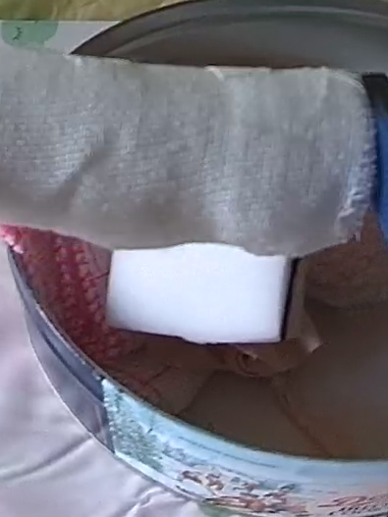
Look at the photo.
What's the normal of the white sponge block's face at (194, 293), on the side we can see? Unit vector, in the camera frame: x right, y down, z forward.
[-0.34, 0.05, -0.94]
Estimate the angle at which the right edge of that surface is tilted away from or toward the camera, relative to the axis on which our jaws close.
Toward the camera by 24°
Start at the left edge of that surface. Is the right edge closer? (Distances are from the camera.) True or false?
True
